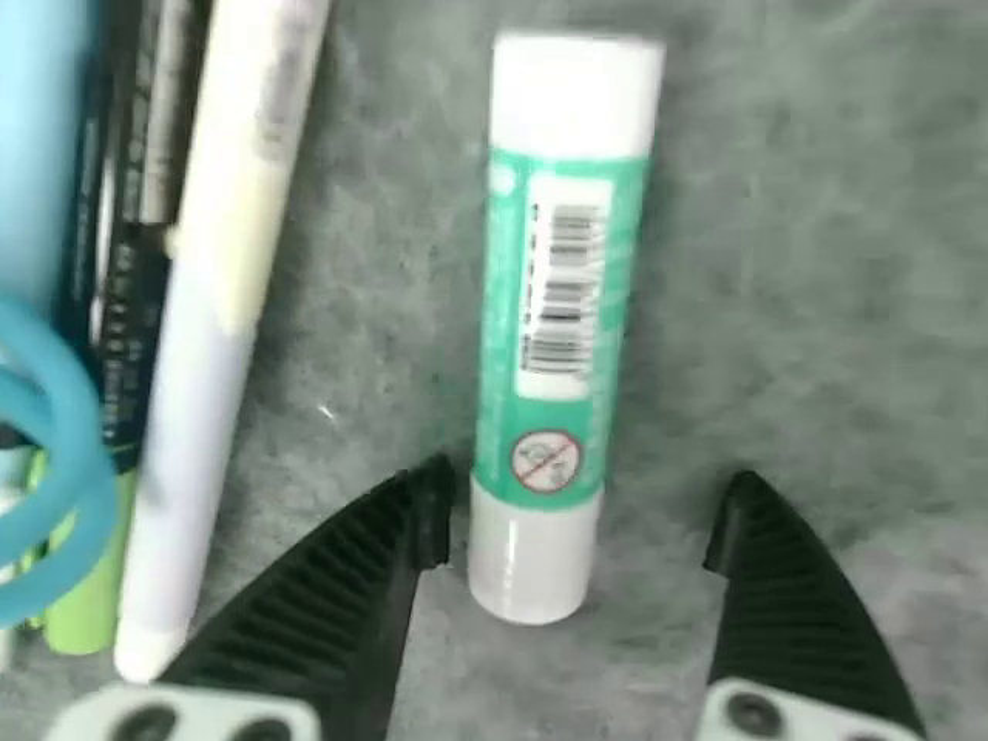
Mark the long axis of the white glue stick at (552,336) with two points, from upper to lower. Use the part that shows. (584,33) and (522,623)
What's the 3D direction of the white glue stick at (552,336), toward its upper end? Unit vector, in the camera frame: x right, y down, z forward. x=0.07, y=-0.92, z=-0.40
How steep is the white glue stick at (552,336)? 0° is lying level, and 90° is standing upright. 0°.
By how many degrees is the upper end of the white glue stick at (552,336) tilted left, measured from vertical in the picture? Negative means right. -6
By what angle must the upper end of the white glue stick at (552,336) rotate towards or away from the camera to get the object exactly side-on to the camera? Turn it away from the camera by 24°.
